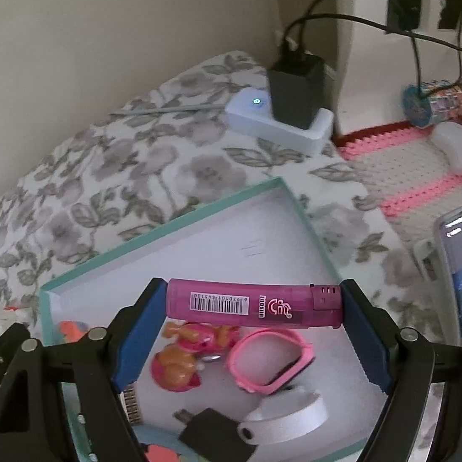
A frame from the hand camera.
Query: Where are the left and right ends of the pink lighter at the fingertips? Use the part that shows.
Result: (165, 302) and (343, 303)
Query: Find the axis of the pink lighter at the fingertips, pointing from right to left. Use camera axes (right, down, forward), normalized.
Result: (-0.99, 0.01, 0.15)
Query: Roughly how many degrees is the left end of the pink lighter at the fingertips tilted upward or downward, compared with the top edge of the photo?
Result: 0 degrees
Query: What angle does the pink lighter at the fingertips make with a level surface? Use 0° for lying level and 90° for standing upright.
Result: 5 degrees
